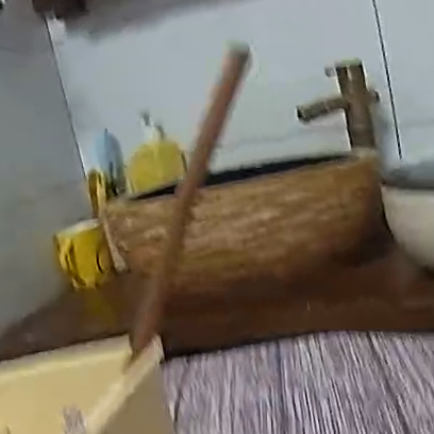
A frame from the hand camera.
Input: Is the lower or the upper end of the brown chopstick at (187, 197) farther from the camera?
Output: Upper.
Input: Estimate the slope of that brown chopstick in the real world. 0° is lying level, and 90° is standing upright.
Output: 57 deg.
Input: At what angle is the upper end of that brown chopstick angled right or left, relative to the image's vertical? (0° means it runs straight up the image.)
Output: Right by 19 deg.
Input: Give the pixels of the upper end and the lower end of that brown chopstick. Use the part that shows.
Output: (243, 44) and (139, 354)
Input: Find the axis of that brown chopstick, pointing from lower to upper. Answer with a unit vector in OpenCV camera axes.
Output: (0.29, -0.95, 0.12)
